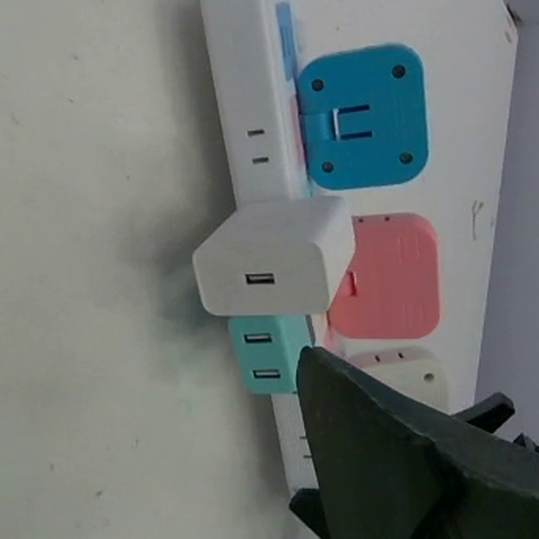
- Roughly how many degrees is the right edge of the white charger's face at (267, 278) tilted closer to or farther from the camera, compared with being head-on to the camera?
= closer by 15 degrees
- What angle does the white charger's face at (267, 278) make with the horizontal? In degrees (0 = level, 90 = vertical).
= 73 degrees
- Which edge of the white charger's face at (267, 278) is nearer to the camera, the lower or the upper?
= upper
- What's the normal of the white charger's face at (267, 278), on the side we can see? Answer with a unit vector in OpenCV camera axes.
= [-0.23, 0.43, -0.87]
